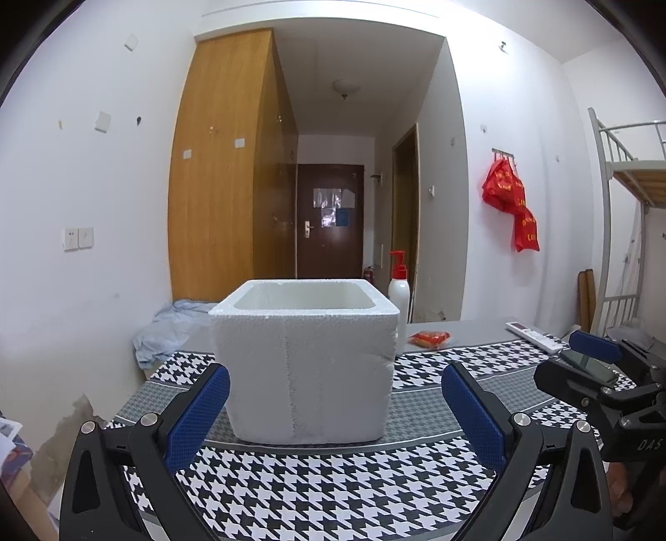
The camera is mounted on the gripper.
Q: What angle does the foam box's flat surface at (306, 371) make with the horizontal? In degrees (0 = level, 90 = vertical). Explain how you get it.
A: Normal (right, down, forward): x=0.09, y=0.15, z=-0.98
Up: x=0.00, y=-0.99, z=-0.15
Result: 90°.
